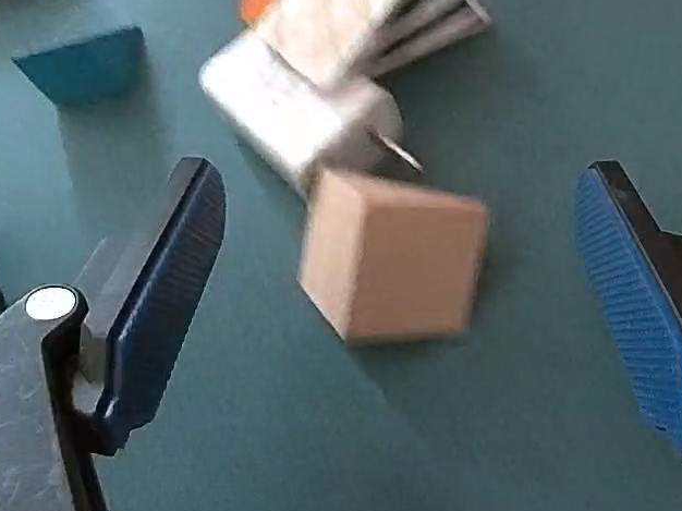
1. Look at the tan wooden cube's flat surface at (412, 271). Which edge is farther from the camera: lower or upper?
lower
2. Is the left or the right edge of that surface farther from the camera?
right
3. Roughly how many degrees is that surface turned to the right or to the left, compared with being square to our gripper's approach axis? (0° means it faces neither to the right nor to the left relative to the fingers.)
right by 20°
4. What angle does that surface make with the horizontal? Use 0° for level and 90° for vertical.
53°
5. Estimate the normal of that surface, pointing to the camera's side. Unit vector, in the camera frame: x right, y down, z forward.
(0.26, 0.37, -0.89)
